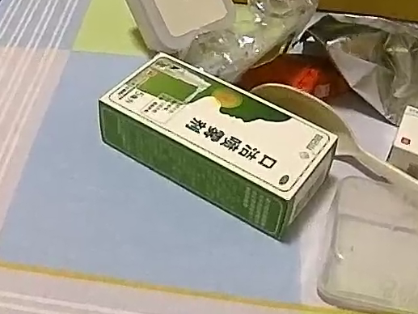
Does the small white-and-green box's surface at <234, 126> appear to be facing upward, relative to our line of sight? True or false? true
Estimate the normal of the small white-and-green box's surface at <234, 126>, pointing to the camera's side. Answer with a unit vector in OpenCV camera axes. x=0.08, y=-0.70, z=-0.71
